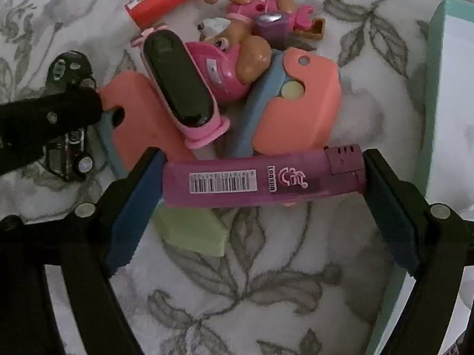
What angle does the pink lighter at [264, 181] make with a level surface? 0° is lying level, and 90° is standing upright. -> 2°
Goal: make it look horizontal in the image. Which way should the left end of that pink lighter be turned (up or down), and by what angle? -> turn it 5° up
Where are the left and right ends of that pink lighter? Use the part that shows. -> [162, 186] and [364, 167]
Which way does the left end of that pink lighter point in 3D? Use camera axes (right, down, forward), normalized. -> x=-0.99, y=0.08, z=0.15
